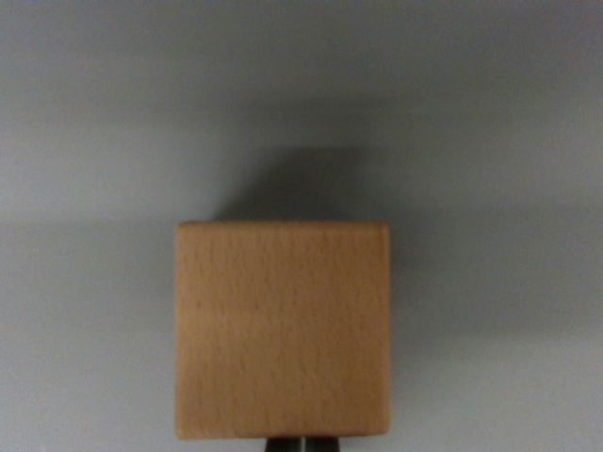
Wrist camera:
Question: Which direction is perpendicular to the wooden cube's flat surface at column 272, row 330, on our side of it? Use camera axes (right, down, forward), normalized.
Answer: x=0.01, y=0.00, z=-1.00

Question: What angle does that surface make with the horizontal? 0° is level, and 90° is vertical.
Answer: 3°

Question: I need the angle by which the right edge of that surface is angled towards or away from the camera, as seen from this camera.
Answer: Towards by 2°

